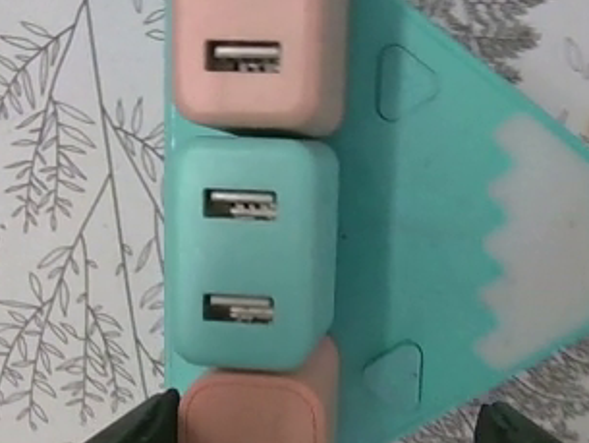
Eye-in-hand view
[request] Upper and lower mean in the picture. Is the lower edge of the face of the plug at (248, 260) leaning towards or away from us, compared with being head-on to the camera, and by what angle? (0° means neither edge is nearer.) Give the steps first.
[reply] Normal (right, down, forward): [-0.05, 0.09, -1.00]
Result: away by 8 degrees
